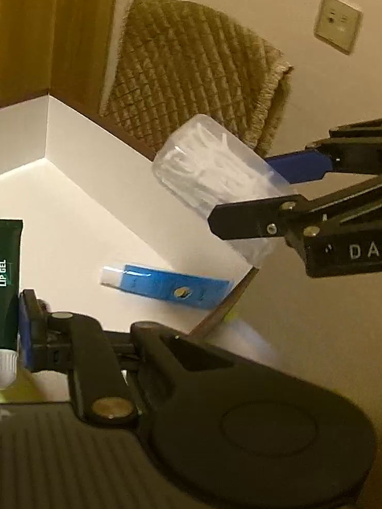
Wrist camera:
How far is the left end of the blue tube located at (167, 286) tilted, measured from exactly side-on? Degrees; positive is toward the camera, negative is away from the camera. 9
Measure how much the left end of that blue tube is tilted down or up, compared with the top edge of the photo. up by 12 deg
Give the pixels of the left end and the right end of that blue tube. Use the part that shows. (101, 272) and (232, 299)
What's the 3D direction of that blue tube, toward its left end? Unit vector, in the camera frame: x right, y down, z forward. x=-0.96, y=-0.21, z=-0.19
